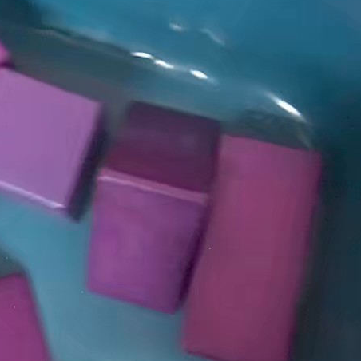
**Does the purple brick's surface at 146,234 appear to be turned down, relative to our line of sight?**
Yes.

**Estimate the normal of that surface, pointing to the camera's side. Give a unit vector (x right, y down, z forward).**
[-0.06, 0.38, -0.92]

